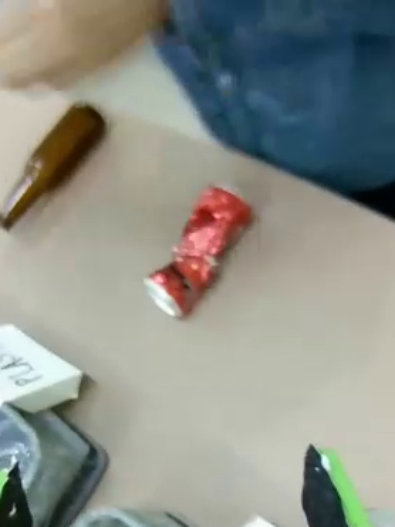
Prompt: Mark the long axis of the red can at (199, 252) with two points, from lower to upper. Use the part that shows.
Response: (166, 312) and (233, 192)

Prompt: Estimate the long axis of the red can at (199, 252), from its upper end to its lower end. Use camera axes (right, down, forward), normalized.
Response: x=-0.48, y=0.85, z=-0.24

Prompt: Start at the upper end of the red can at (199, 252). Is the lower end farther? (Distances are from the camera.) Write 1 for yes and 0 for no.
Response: 0

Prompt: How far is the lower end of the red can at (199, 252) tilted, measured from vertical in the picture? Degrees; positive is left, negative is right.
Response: 29

